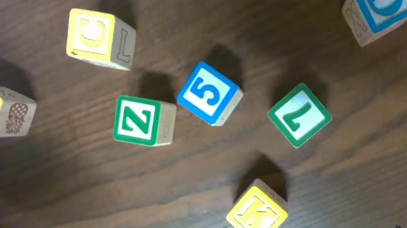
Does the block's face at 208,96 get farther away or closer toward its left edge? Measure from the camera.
Farther away

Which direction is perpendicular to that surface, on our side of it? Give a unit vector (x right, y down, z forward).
x=-0.25, y=-0.06, z=-0.97

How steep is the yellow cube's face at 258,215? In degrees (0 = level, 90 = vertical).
1 degree

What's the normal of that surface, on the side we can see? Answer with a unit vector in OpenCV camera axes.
x=-0.25, y=-0.05, z=-0.97

